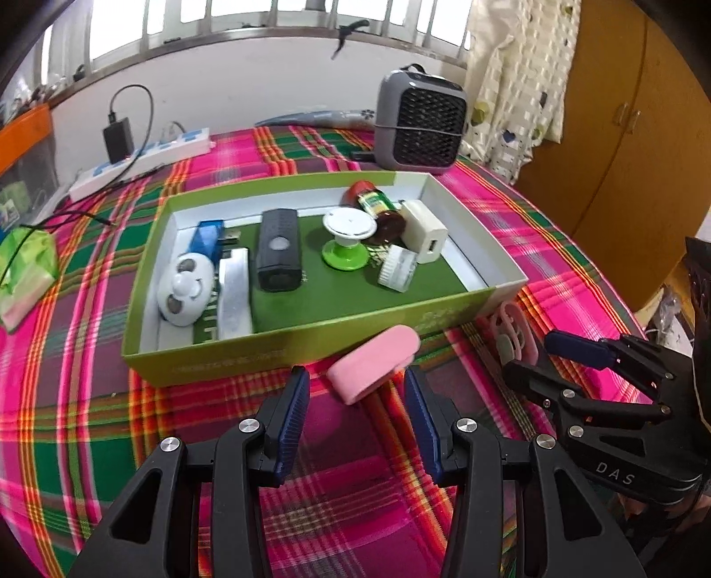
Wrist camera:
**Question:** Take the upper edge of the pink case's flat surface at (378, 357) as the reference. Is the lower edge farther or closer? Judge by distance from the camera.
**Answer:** closer

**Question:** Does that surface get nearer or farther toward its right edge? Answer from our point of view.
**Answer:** farther

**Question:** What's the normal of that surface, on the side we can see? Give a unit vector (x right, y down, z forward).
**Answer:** x=0.11, y=-0.52, z=-0.85

